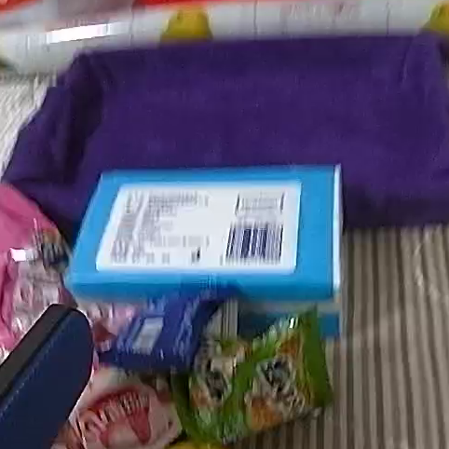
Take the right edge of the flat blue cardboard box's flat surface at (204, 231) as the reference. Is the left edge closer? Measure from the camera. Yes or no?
no
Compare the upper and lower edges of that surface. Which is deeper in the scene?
the upper edge
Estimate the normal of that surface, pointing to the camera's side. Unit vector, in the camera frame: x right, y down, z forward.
[-0.19, -0.65, -0.74]
